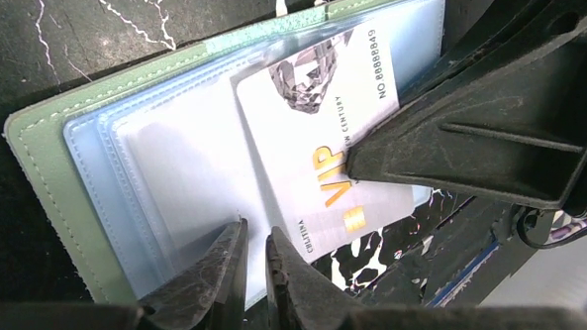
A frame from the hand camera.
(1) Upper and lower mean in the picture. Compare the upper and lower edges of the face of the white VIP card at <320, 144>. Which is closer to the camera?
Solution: upper
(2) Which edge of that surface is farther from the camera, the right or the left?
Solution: right
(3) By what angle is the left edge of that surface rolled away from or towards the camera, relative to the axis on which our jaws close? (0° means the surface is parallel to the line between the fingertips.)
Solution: towards by 26°
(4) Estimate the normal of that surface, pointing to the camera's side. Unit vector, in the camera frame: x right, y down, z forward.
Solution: x=0.51, y=0.37, z=-0.78
